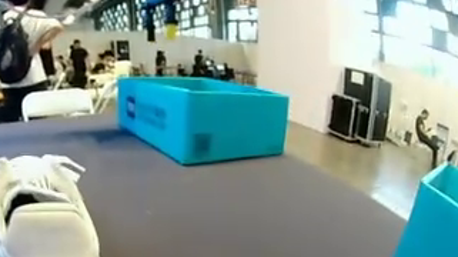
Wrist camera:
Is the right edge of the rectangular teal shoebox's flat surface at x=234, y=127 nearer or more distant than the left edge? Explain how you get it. Normal (right, down, forward): (0.64, 0.23, -0.74)
Result: More distant
